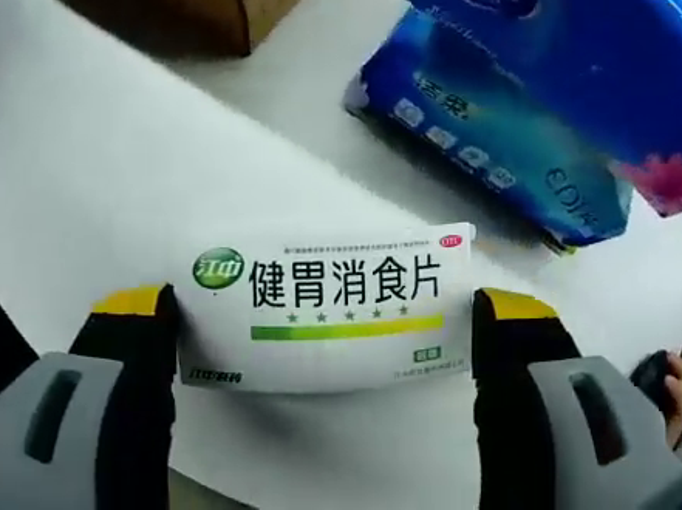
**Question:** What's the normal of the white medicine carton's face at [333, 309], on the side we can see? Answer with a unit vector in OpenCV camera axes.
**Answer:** (0.05, -0.04, -1.00)

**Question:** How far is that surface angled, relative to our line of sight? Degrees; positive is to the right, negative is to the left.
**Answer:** 2

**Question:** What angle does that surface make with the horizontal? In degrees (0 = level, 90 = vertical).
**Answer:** 5°.

